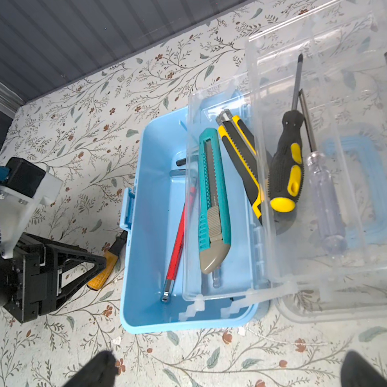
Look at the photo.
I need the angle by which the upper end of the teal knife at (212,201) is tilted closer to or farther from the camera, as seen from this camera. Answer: farther from the camera by 34°
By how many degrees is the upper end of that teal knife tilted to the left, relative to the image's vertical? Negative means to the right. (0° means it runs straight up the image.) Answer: 3
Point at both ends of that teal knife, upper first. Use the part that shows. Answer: (208,128) and (216,273)
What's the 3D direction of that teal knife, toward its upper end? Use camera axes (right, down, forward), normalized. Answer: x=-0.01, y=-0.83, z=0.55
